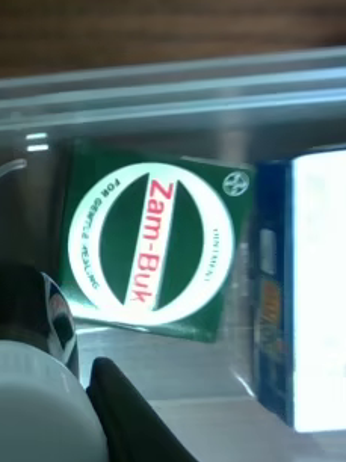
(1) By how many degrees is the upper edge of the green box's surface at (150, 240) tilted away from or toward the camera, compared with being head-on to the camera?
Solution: Toward by 6 degrees
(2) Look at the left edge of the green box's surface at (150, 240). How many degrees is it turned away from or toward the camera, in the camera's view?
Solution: Toward by 17 degrees
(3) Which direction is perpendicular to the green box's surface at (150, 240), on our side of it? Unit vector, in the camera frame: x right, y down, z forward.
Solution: (0.33, 0.08, -0.94)
